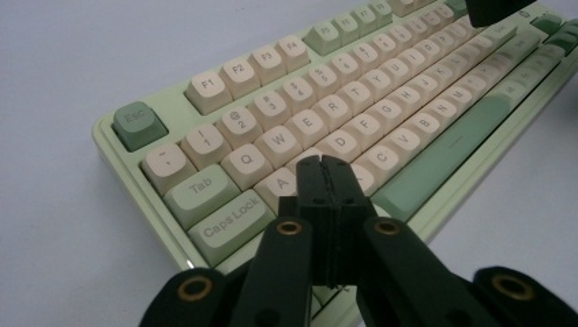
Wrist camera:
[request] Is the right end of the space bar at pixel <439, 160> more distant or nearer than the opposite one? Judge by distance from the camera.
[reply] more distant
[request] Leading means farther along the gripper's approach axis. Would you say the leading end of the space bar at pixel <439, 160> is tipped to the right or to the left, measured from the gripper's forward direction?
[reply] right
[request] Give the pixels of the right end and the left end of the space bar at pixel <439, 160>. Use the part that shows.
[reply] <503, 98> and <385, 213>
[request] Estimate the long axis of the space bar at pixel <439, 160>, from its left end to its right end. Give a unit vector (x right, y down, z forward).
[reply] x=0.74, y=-0.52, z=0.42
